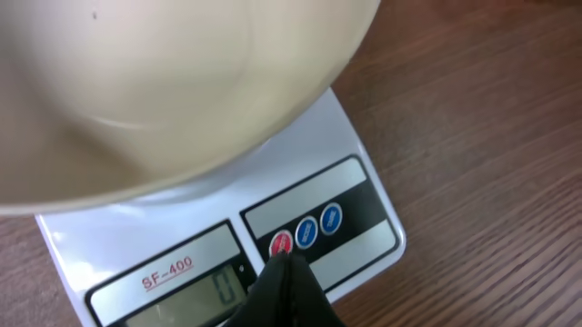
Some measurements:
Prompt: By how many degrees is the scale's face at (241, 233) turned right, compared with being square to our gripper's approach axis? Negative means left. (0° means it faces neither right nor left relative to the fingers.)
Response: 14

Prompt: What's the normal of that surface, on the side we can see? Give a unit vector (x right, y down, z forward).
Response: (0.21, -0.12, -0.97)

